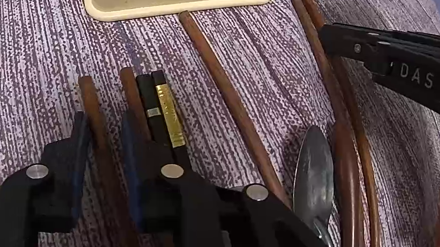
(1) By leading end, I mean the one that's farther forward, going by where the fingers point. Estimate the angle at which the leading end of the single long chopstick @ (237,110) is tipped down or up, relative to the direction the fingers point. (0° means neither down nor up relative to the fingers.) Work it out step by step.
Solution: Ends: upper (181,12); lower (283,210)
Axis, lower to upper (right, down, forward): [-0.45, -0.88, 0.17]
Fingers: [-0.37, -0.51, 0.78]
Result: up by 39 degrees
